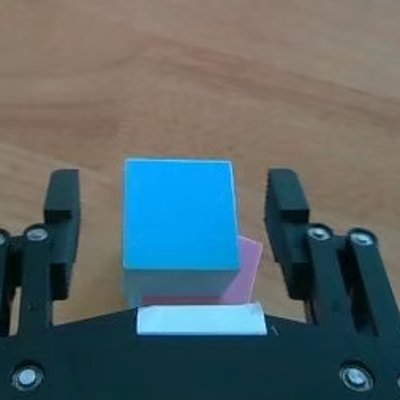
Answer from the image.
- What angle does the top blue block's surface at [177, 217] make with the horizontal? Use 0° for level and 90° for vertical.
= 2 degrees
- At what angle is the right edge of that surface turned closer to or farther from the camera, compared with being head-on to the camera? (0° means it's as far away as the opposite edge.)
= farther from the camera by 3 degrees
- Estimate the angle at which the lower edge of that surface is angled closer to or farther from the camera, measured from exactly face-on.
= closer to the camera by 16 degrees
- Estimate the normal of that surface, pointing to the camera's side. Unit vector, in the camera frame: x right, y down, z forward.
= x=0.08, y=-0.31, z=-0.95
